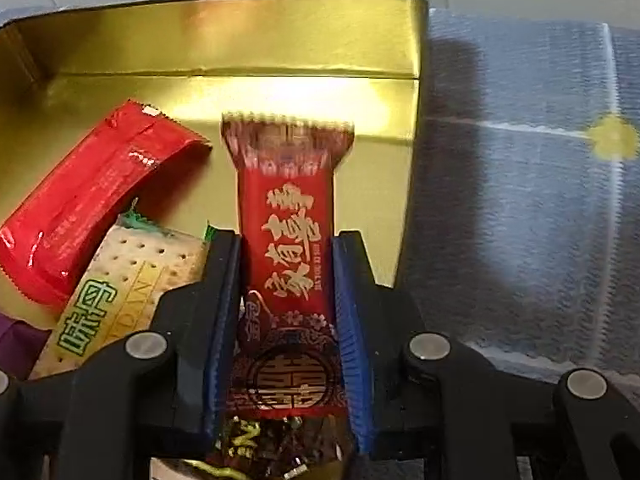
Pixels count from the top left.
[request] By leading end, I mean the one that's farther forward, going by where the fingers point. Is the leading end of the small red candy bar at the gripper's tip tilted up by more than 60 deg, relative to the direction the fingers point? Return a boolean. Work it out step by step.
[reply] Ends: upper (290, 116); lower (284, 417)
Axis, lower to upper (right, down, forward): (0.00, -0.96, 0.28)
Fingers: (-0.07, -0.49, 0.87)
Result: False
